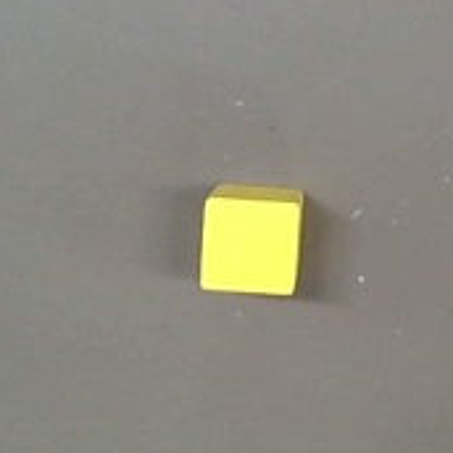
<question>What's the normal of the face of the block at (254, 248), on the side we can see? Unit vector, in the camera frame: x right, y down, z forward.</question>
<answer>x=-0.14, y=0.15, z=-0.98</answer>
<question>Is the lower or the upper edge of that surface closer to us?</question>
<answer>Upper.</answer>
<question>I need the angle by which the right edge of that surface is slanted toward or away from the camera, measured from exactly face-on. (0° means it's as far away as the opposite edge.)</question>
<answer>7° toward.</answer>
